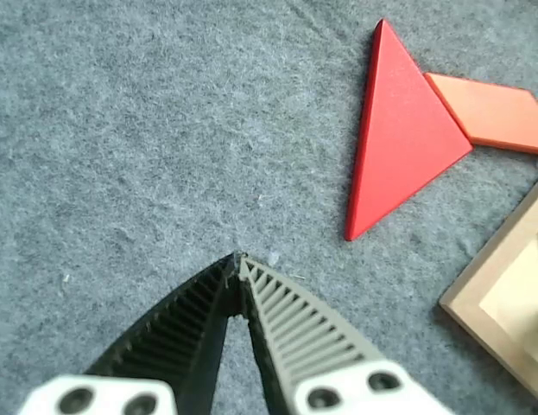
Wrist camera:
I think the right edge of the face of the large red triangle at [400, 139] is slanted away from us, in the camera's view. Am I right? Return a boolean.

True

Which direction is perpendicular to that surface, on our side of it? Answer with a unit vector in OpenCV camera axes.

(0.12, -0.06, -0.99)

